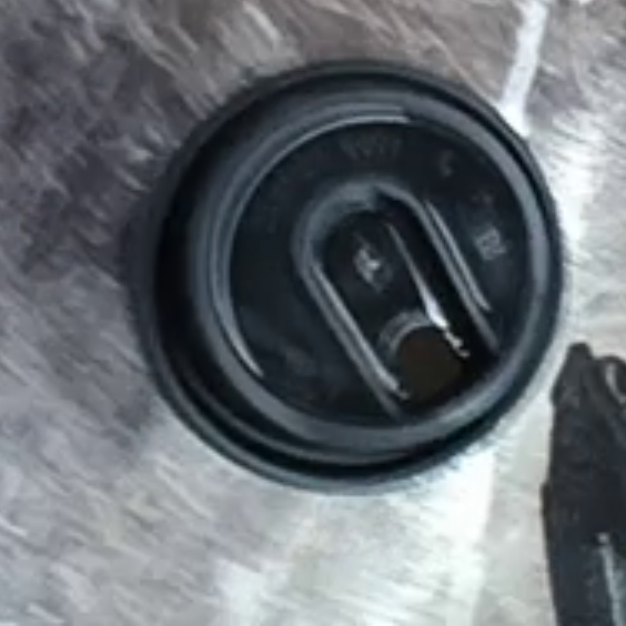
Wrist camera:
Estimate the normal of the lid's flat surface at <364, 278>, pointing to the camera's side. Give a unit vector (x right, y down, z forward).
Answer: x=0.26, y=0.04, z=-0.97
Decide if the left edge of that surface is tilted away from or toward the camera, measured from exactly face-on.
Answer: Toward the camera.
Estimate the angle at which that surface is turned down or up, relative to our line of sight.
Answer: 1° down.
